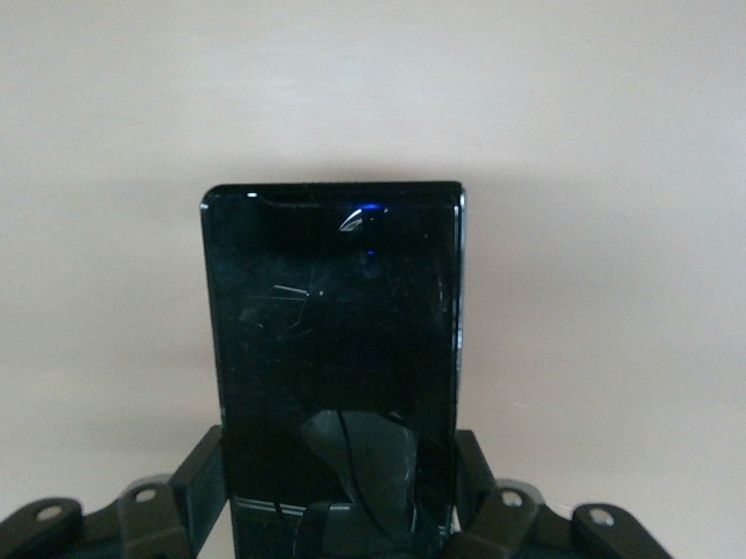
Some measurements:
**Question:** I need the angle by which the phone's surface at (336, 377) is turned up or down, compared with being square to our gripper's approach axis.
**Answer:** Down by 7 deg.

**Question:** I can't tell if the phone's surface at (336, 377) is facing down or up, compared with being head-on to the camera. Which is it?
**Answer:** Down.

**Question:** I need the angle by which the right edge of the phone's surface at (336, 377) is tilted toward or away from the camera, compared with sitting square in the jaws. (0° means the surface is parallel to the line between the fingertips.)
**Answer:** Toward the camera by 4 deg.

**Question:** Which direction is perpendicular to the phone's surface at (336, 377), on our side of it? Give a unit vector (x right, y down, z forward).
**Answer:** (-0.06, 0.23, -0.97)

